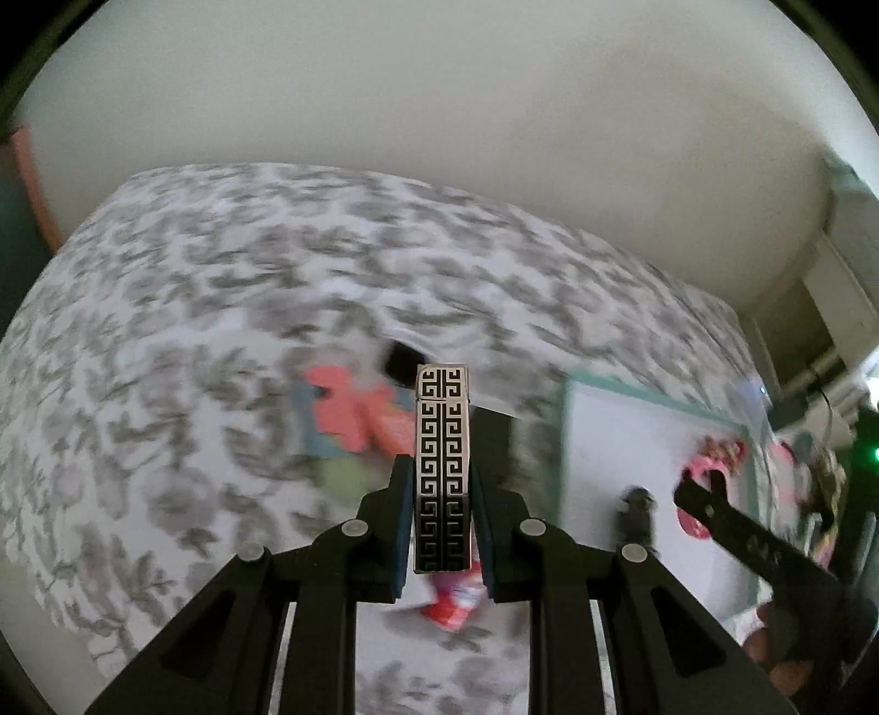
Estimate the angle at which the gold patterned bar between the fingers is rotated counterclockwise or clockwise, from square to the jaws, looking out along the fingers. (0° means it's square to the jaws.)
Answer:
clockwise by 1°
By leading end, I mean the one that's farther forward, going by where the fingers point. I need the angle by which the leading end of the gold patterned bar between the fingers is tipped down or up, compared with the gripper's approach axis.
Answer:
up by 49°
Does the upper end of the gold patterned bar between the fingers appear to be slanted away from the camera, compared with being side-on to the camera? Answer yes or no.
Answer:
yes
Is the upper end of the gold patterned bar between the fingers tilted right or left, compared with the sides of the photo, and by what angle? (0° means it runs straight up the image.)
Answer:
right by 1°
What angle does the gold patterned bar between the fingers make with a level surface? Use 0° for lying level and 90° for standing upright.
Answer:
3°
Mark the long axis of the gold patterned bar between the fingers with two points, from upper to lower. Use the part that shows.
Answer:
(x=443, y=364) and (x=440, y=572)
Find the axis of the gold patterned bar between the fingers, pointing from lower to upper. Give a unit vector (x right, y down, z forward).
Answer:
x=0.01, y=-0.88, z=0.48
